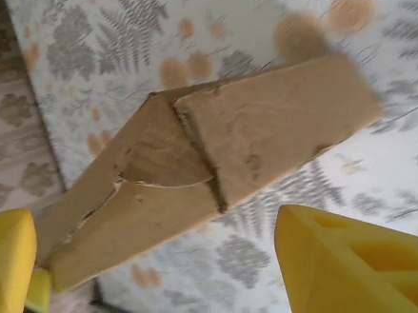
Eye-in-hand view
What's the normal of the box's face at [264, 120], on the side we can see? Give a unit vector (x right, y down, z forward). [0.59, -0.29, -0.75]
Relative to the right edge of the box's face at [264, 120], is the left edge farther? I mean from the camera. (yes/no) no
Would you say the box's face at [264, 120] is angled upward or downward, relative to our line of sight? up
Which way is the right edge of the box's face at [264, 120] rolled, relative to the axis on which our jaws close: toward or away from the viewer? away
